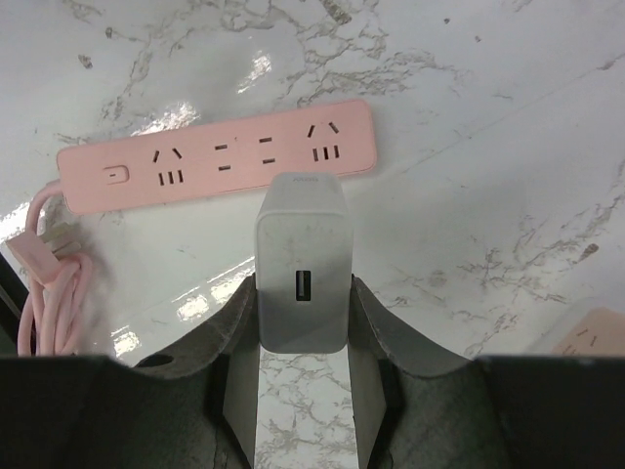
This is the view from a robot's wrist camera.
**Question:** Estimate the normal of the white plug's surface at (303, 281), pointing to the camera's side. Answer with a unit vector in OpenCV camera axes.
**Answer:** (0.02, 0.39, -0.92)

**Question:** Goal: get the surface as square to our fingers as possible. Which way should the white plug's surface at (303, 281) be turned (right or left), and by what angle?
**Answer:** 0°.

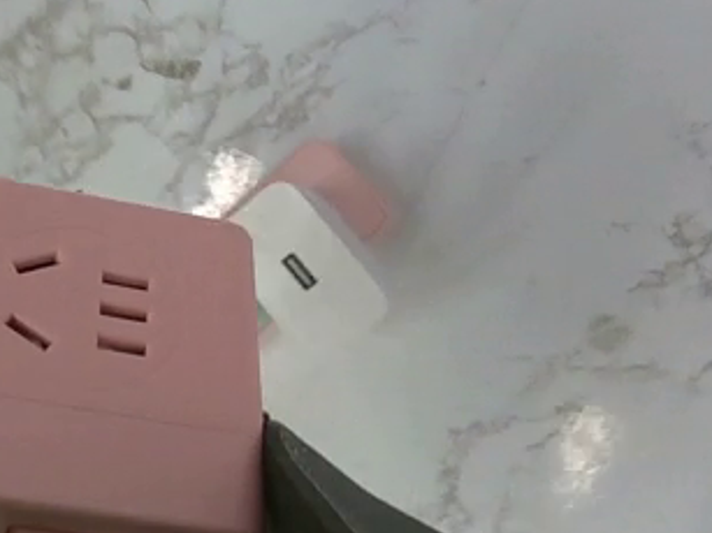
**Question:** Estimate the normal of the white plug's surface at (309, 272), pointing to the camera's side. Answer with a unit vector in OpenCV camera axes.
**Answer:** (-0.10, 0.03, -0.99)

